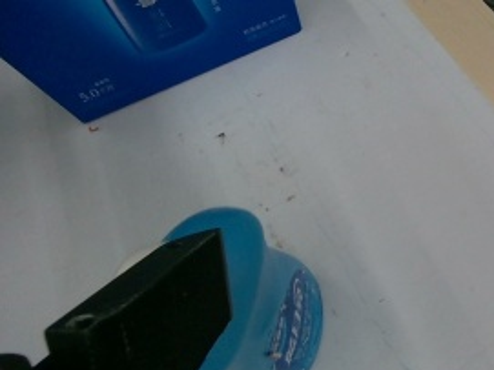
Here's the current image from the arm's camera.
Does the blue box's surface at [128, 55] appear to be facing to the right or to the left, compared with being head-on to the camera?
Right
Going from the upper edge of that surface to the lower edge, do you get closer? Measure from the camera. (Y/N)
N
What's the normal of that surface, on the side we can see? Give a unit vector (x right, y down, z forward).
[0.33, 0.78, -0.54]
